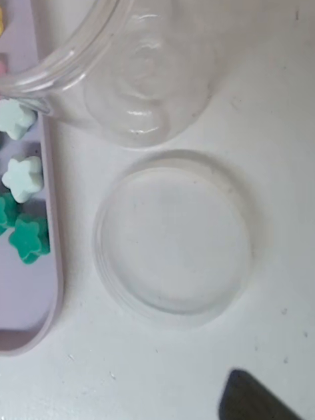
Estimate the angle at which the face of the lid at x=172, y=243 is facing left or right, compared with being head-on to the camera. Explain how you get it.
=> Normal (right, down, forward): [-0.24, -0.04, -0.97]
Result: left by 13 deg
